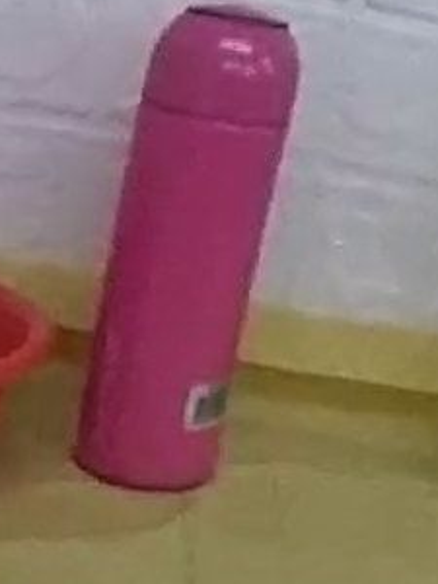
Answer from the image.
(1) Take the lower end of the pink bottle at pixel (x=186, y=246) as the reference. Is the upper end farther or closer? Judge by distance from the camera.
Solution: Closer.
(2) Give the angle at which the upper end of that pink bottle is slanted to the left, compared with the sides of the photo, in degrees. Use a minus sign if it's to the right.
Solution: -11
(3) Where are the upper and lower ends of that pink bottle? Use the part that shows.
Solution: (x=241, y=6) and (x=143, y=489)
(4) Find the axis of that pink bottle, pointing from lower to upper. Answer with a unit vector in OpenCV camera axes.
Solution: (0.18, -0.96, -0.21)
